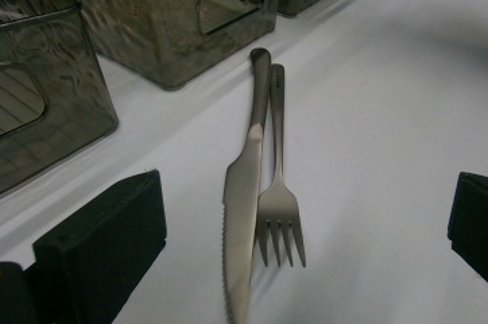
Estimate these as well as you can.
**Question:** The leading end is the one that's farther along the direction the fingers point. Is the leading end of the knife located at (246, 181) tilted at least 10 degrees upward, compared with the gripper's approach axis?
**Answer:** yes

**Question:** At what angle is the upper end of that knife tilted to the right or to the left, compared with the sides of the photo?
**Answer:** right by 9 degrees

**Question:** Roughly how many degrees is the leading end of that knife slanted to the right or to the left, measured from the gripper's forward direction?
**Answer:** right by 4 degrees

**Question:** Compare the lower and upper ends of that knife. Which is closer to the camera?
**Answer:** lower

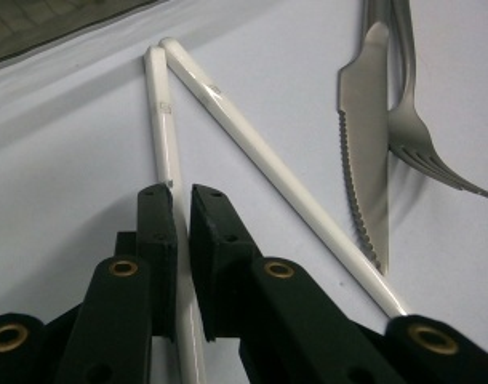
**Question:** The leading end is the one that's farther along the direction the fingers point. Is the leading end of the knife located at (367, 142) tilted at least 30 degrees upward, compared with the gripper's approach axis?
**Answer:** yes

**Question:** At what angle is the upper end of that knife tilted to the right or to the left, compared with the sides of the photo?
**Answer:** right by 1 degree

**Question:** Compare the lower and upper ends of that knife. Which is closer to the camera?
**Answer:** lower

